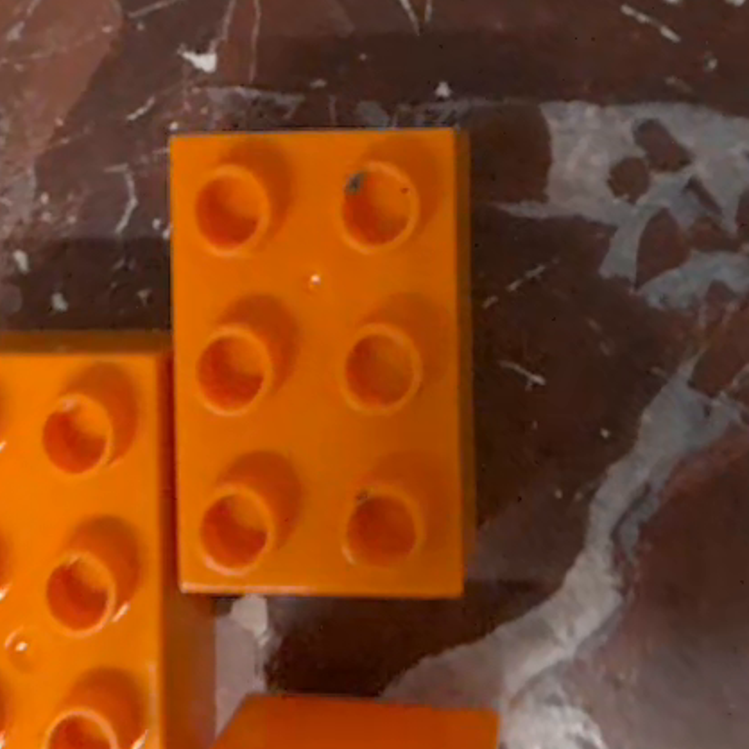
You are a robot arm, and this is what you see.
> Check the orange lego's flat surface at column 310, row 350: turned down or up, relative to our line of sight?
down
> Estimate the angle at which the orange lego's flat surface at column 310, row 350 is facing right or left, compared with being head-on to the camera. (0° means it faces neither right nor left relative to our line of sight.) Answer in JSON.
{"direction": "left", "degrees": 14}
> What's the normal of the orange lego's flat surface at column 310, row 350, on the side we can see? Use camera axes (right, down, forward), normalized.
(-0.19, 0.18, -0.97)
